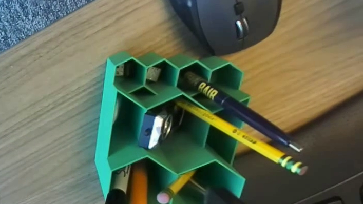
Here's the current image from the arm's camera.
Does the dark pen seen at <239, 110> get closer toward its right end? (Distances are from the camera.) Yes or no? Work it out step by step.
Ends: right <301, 150>; left <183, 73>
Axis, left to right (right, down, forward): [0.61, 0.49, -0.63]
Result: yes
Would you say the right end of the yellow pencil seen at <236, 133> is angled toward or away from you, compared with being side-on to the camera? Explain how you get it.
Ends: right <305, 172>; left <175, 99>
Axis, left to right (right, down, forward): [0.64, 0.40, -0.66]
Result: toward
